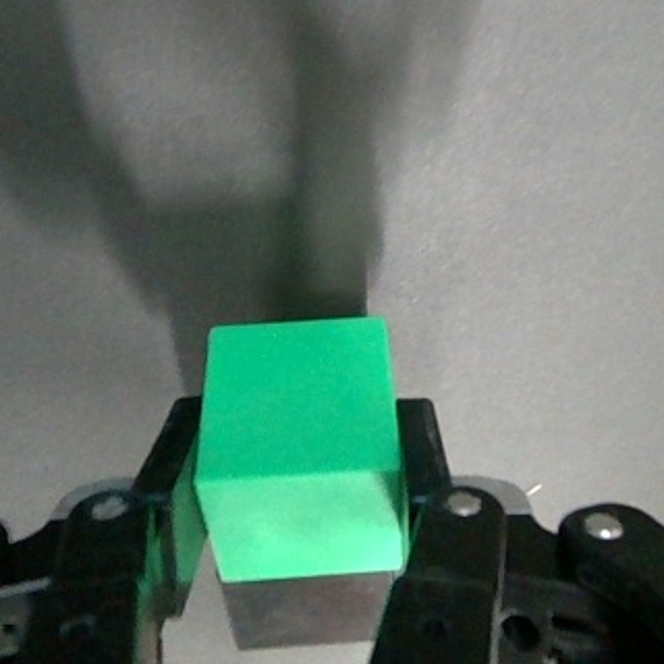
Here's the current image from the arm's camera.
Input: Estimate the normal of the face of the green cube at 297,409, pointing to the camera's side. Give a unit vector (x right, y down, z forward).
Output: (-0.01, -0.65, -0.76)
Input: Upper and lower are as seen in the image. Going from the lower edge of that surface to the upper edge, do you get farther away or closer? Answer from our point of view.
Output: Farther away
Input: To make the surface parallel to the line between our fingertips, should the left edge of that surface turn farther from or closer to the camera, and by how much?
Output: Turn it farther from the camera by 2°
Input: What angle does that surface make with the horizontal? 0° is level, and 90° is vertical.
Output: 87°
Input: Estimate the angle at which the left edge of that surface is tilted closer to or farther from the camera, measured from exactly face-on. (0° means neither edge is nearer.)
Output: Farther from the camera by 3°
